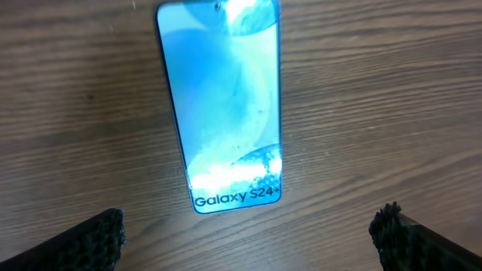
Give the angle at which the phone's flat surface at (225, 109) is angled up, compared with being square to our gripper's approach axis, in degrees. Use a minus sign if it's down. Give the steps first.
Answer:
Normal (right, down, forward): [0.13, 0.39, -0.91]
Fingers: [0.01, -0.44, 0.90]
Result: 3
